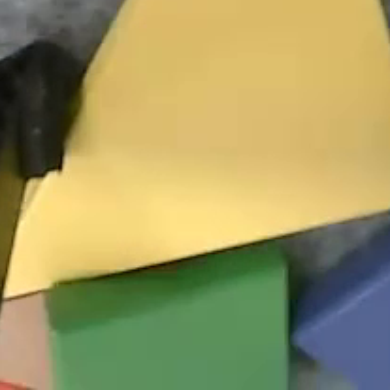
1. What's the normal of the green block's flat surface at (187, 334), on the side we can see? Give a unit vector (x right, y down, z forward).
[0.17, 0.66, -0.73]
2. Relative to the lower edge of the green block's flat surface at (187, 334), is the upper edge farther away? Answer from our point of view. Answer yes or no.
no
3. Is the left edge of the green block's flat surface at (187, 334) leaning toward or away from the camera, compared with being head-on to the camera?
toward
